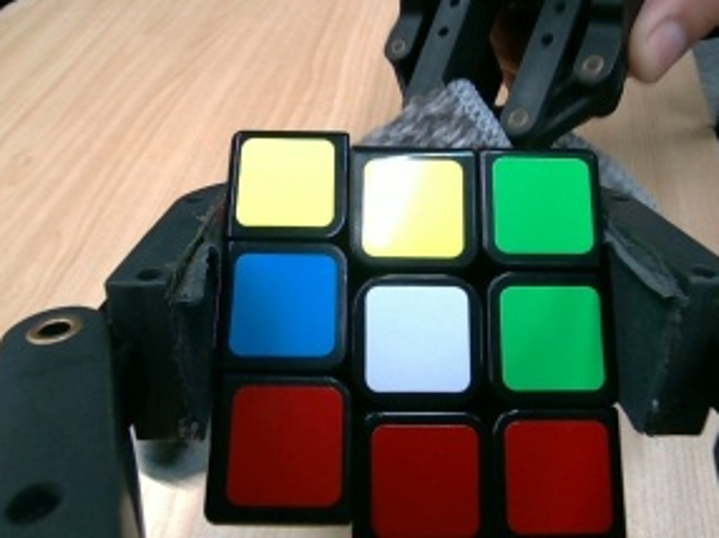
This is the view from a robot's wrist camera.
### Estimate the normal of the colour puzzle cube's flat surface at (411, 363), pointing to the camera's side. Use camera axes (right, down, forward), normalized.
x=0.00, y=-0.21, z=-0.98

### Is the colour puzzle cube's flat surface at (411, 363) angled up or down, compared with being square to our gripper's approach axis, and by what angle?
up by 33 degrees

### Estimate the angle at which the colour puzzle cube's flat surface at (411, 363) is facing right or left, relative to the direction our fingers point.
0 degrees

